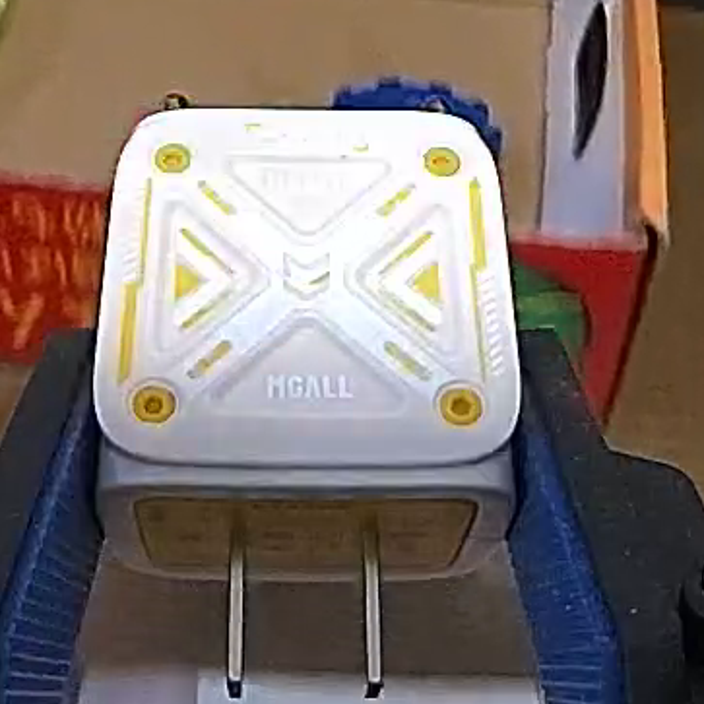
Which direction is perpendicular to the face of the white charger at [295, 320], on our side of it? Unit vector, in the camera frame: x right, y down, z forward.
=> [0.02, -0.41, -0.91]
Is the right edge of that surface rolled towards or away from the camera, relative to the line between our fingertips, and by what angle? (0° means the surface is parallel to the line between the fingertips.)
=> Towards the camera by 1°
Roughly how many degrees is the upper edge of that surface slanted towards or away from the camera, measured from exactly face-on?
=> Away from the camera by 25°
